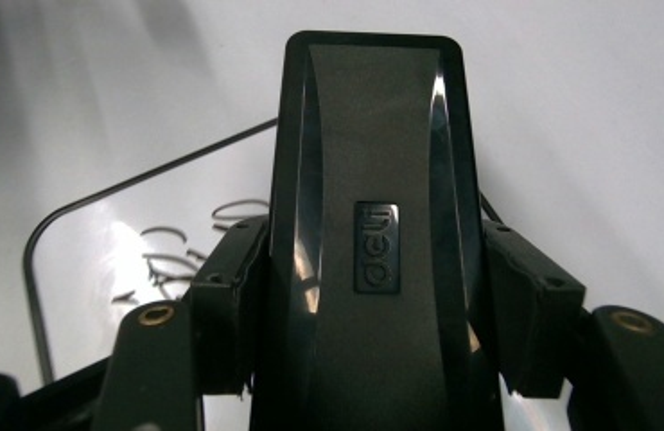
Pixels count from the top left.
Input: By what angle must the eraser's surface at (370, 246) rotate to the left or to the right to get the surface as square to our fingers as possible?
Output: 0 degrees
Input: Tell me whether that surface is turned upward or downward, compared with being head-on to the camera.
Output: upward
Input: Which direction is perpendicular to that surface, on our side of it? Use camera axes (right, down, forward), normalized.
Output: [0.02, -0.25, -0.97]
